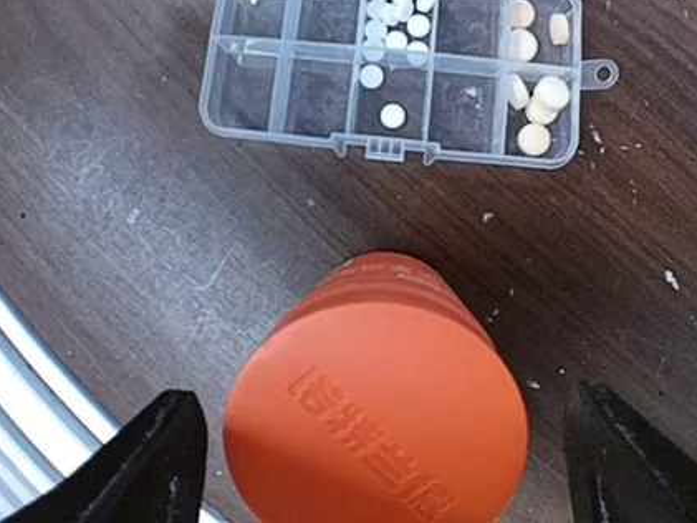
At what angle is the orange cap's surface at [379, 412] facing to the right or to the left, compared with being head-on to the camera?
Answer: 2° to the left
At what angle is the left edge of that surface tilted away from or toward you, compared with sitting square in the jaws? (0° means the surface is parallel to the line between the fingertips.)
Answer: 1° away from me
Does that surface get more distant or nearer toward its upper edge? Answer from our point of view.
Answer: nearer
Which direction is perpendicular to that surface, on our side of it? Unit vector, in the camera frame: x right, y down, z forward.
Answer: x=-0.09, y=0.08, z=-0.99
